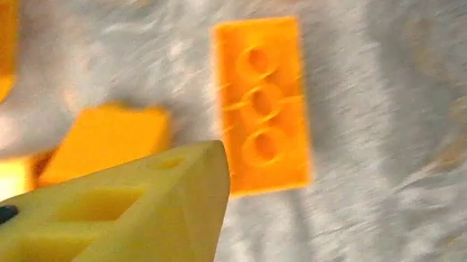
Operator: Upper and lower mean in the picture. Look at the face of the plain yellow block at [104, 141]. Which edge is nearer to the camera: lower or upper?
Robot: Lower.
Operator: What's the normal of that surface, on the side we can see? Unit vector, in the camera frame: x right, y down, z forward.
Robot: (-0.02, -0.53, -0.85)
